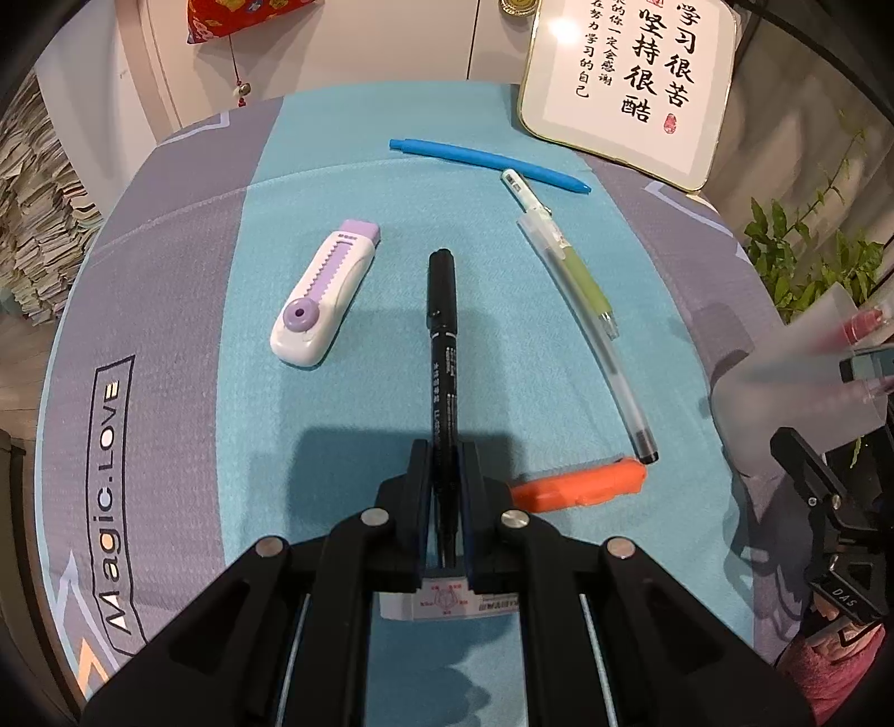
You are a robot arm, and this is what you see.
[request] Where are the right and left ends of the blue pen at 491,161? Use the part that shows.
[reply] 591,190 and 388,143
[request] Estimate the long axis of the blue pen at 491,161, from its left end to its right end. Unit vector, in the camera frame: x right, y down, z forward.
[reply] [0.98, 0.21, 0.02]
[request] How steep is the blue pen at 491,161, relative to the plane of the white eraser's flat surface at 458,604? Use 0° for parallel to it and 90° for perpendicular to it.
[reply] 3 degrees.
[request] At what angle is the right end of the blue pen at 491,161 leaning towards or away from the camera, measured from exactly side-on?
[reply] Away by 1 degree.
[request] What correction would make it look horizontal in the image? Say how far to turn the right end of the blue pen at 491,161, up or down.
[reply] Turn it up by 13 degrees.
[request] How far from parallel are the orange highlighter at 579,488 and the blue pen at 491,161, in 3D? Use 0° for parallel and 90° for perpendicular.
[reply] 18 degrees.
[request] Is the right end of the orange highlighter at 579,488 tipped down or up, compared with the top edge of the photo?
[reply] Up.
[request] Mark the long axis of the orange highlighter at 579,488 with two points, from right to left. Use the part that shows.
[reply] 647,472 and 511,501
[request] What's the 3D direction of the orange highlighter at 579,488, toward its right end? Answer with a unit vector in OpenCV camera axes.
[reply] [0.99, -0.10, 0.04]
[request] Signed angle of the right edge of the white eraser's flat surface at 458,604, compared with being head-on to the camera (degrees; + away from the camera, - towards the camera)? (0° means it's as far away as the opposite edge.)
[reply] 6
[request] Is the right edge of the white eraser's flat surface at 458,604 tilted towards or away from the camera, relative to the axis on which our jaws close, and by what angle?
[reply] Away by 4 degrees.
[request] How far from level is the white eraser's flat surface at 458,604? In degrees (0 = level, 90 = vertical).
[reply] 4 degrees.
